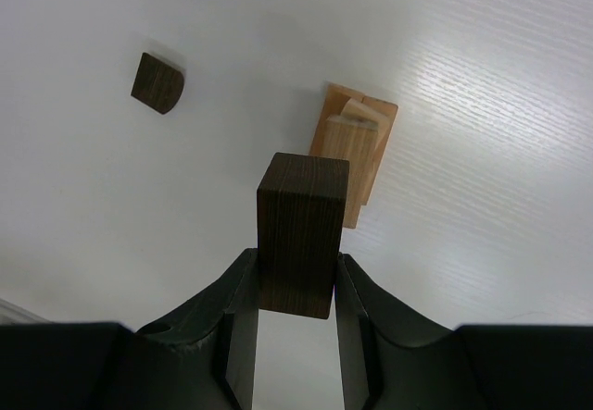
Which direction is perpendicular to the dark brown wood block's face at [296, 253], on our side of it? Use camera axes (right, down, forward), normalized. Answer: (-0.18, 0.52, -0.84)
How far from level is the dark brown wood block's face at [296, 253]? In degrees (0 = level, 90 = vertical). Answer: 10°
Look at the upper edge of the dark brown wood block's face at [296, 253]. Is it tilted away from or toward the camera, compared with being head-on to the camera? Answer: toward
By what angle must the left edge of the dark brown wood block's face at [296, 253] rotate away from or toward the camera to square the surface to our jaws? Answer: turn it toward the camera by 10°
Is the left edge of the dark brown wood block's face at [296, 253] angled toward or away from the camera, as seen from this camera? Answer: away
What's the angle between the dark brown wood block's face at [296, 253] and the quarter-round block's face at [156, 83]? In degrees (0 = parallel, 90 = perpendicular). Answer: 13°
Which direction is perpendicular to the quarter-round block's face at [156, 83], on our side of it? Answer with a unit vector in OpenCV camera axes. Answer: (-0.20, 0.32, -0.93)
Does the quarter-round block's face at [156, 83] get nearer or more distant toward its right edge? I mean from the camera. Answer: nearer
